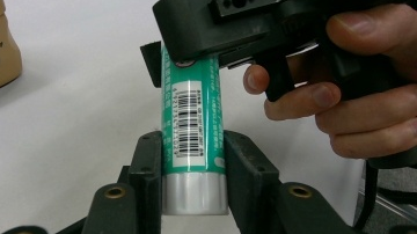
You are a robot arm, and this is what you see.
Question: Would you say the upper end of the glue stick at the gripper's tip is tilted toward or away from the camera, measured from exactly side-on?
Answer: away from the camera

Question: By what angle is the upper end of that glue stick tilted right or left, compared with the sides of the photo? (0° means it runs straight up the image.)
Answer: left by 2°

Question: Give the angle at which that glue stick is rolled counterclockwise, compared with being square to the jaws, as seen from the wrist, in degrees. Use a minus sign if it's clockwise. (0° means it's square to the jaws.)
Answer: 1

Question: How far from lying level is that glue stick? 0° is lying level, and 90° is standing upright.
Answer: 26°

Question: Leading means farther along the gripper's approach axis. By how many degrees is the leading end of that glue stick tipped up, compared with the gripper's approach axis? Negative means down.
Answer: 57

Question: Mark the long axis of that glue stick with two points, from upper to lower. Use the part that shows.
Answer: (188, 46) and (195, 214)

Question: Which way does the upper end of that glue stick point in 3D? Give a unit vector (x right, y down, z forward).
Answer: [-0.06, -0.94, 0.33]

